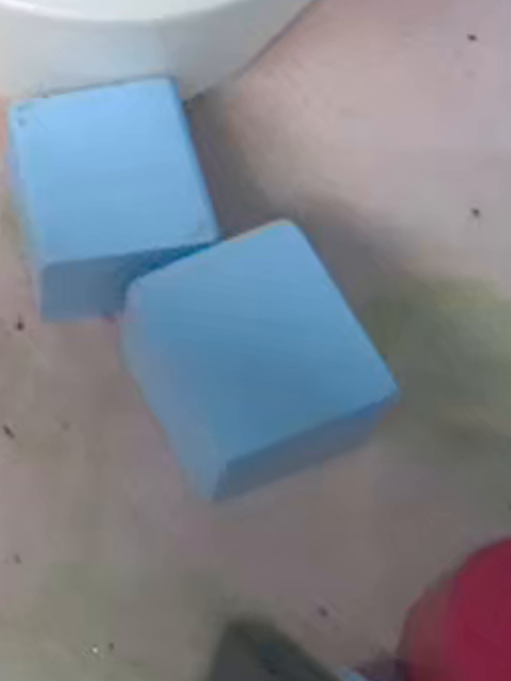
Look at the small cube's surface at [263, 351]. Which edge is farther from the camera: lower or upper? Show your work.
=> Normal (right, down, forward): x=0.14, y=-0.28, z=-0.95
Result: upper
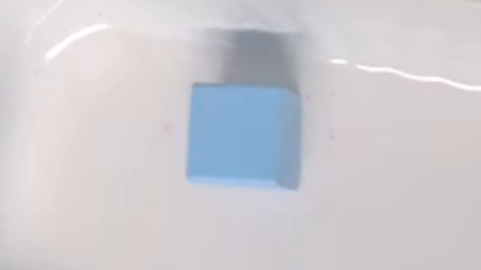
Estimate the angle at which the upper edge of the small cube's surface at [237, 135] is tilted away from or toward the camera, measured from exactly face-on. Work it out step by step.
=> Normal (right, down, forward): x=-0.23, y=-0.13, z=-0.96
Result: 8° away
